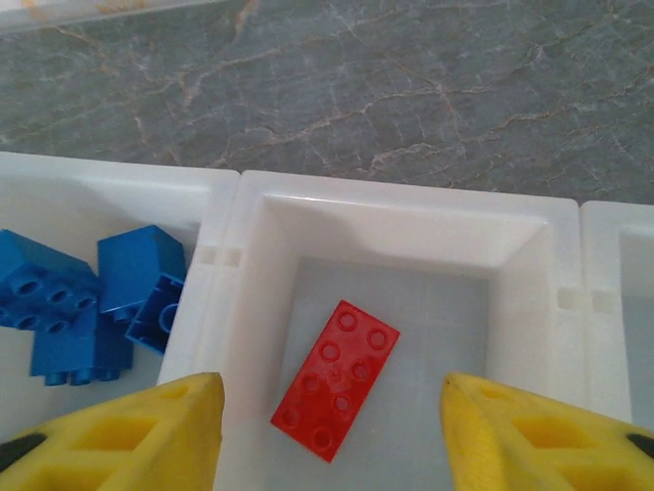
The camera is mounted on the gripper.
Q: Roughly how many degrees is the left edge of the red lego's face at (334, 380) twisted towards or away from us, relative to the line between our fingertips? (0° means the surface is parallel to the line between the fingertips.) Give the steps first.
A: Normal (right, down, forward): x=-0.14, y=-0.34, z=-0.93
Line between the fingertips: x=1.00, y=0.00, z=-0.01
Result: 7 deg away from us.
